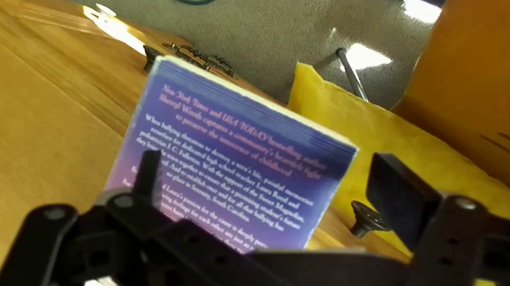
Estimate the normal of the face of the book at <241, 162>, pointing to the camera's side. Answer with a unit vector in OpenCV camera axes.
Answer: x=-0.17, y=0.16, z=-0.97
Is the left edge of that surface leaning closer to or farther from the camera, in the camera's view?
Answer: farther
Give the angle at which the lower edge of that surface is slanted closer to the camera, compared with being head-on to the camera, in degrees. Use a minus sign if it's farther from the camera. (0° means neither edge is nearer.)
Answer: -12
